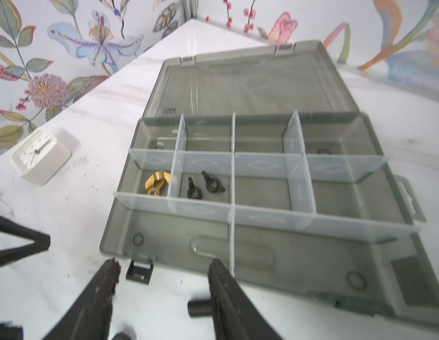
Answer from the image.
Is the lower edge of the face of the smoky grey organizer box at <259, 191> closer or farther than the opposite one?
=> closer
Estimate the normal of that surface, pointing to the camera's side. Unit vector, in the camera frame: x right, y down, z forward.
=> [0.01, -0.47, -0.88]
